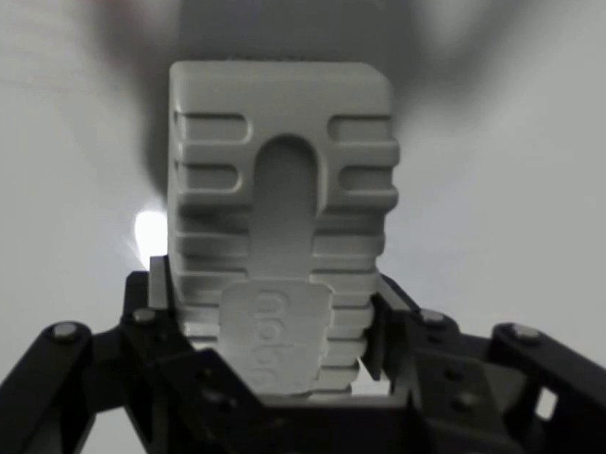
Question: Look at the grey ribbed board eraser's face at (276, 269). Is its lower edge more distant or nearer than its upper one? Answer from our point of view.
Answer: More distant

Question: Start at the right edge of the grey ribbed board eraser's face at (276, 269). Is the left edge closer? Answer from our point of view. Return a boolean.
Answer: True

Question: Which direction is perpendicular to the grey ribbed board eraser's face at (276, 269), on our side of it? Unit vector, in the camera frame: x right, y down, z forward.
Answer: [0.28, 0.37, -0.89]

